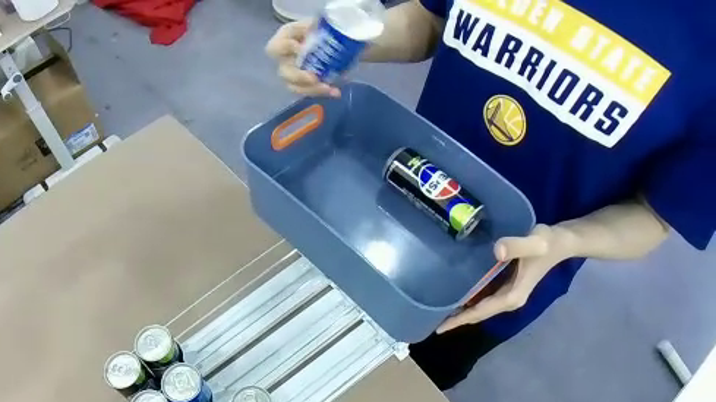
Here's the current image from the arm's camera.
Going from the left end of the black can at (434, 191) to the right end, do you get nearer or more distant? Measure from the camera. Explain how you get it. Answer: Ends: right (475, 227); left (391, 156)
Axis, left to right (right, down, forward): x=0.71, y=0.61, z=-0.34
Result: nearer
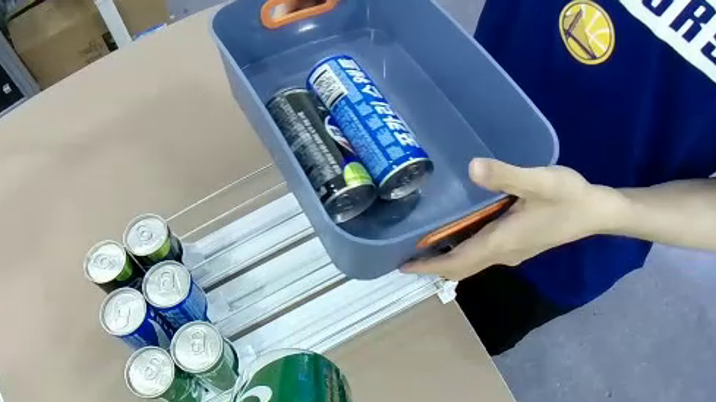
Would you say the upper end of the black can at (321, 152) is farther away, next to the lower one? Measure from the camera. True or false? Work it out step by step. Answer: Ends: upper (280, 91); lower (359, 214)
Axis, lower to upper (right, down, forward): x=-0.46, y=-0.77, z=0.45
Result: true
